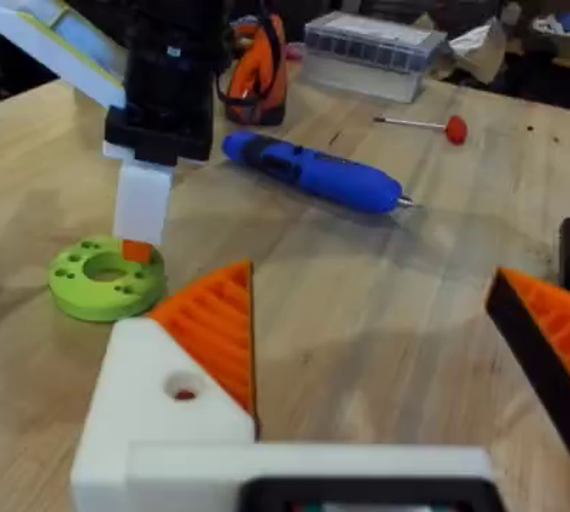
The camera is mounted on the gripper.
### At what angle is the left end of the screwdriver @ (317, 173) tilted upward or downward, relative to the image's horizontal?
up by 19 deg

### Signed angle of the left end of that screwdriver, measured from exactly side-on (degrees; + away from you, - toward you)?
22

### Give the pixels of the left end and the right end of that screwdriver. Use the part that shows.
(223, 140) and (414, 206)

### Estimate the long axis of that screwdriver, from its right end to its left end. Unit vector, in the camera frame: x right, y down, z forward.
(-0.86, -0.37, 0.36)

